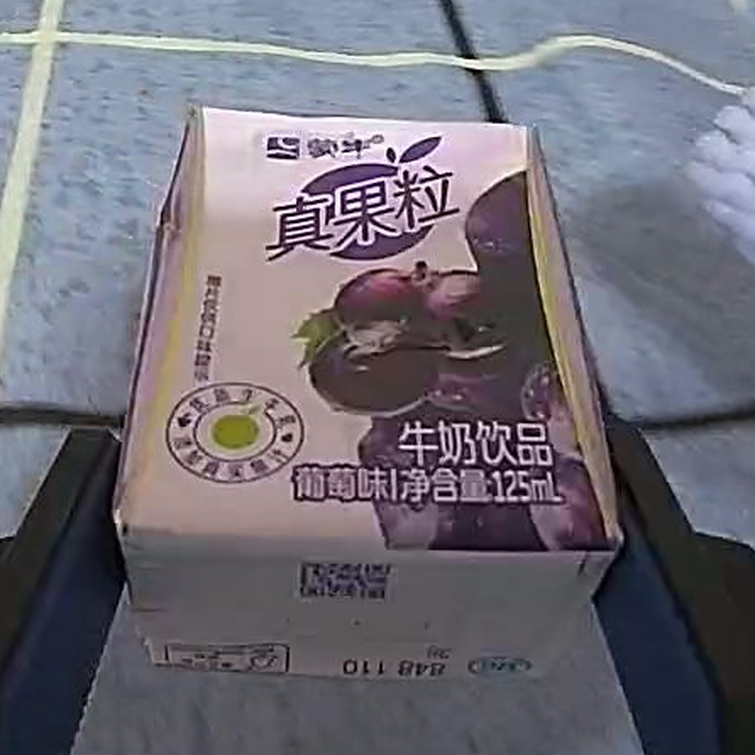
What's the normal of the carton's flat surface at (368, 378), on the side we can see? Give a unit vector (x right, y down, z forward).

[0.10, -0.64, -0.76]

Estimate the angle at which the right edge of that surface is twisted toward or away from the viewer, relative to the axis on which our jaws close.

4° away from the viewer

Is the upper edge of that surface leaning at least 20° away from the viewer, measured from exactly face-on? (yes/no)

Yes

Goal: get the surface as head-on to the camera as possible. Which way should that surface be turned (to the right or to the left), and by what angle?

Turn it 7° to the left

